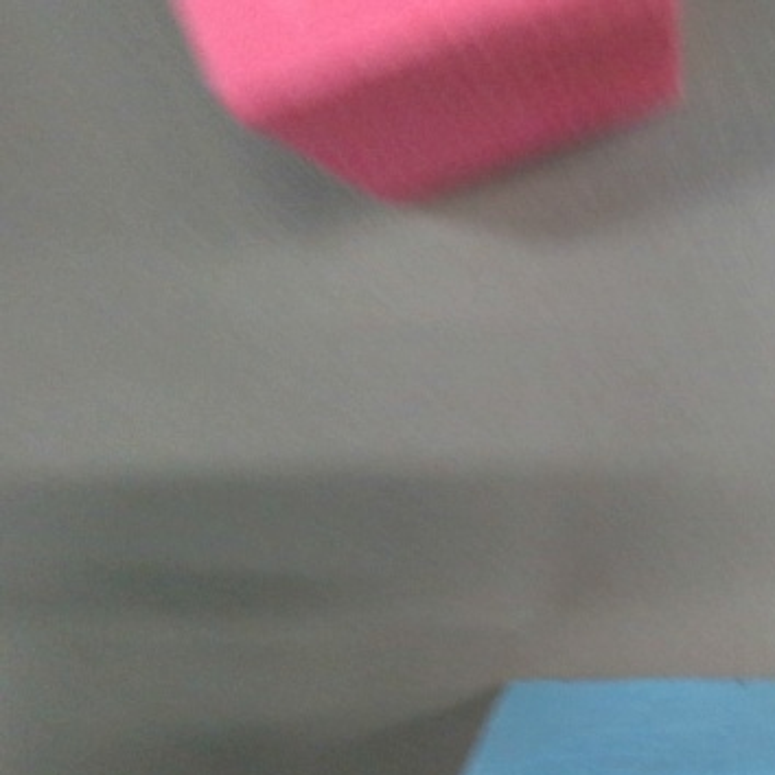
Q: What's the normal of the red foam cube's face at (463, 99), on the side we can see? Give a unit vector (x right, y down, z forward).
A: [0.34, 0.94, -0.09]
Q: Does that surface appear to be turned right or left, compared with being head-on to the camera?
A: Right
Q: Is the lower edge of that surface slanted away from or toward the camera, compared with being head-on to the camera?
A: Away
